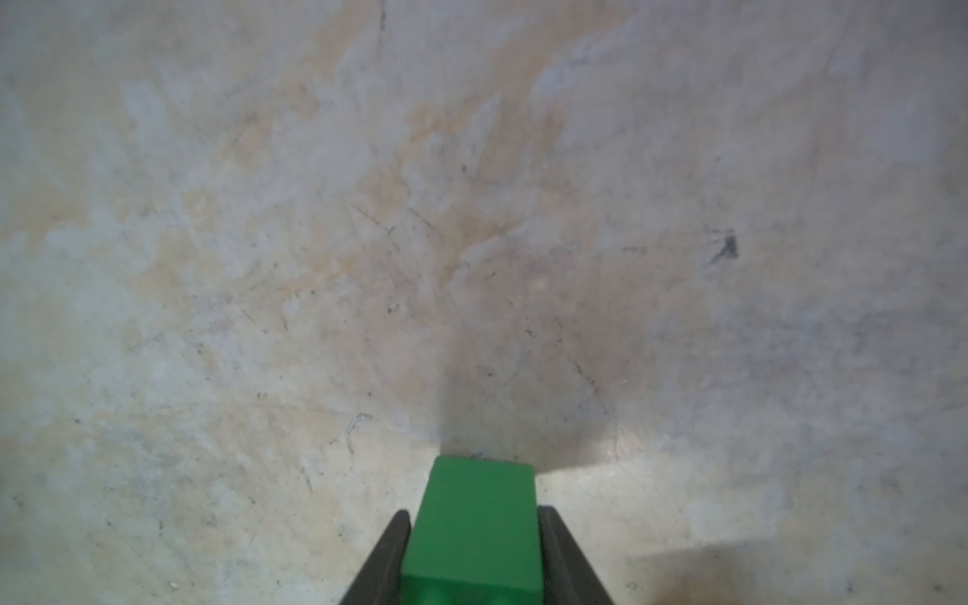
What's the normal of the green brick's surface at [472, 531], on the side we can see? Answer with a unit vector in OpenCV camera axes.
x=0.06, y=-0.97, z=-0.22

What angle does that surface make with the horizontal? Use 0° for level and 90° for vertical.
89°

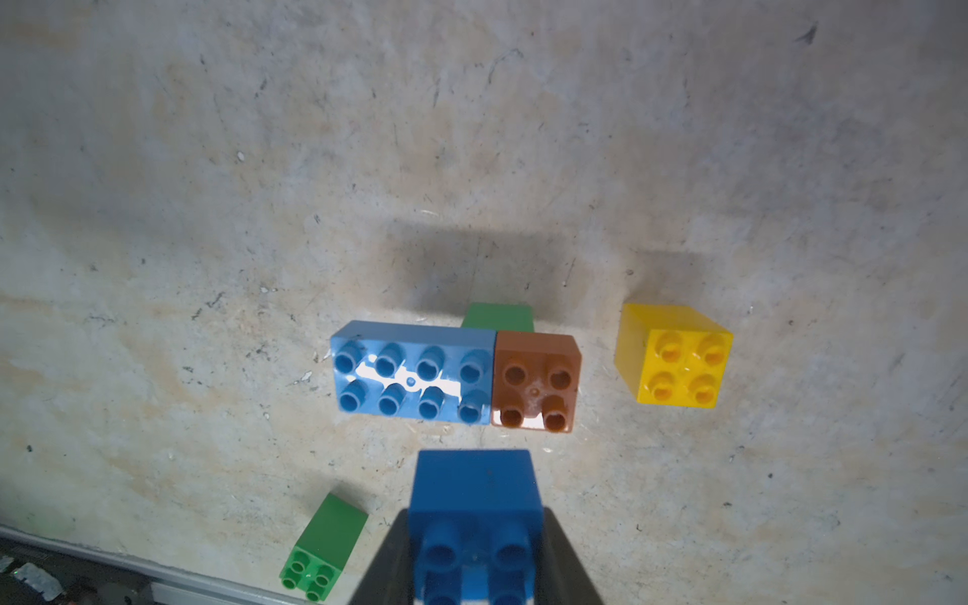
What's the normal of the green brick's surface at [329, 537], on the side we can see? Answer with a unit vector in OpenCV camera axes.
x=0.45, y=-0.82, z=-0.36

